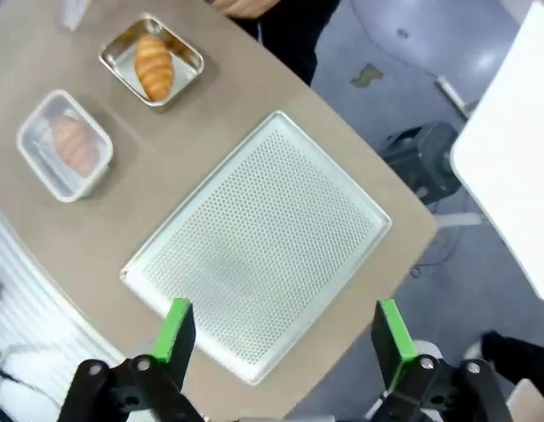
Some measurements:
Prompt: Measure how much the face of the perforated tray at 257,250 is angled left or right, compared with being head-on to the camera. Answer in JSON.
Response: {"direction": "right", "degrees": 6}

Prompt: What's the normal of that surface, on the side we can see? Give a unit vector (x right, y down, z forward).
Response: (0.16, -0.08, -0.98)

